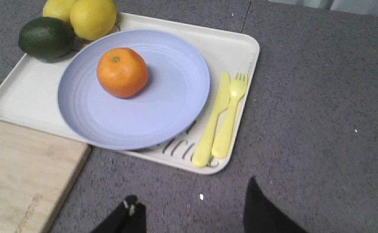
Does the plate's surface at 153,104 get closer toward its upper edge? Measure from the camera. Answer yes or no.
No
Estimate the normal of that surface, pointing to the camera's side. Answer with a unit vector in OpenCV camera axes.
(-0.04, -0.52, -0.85)
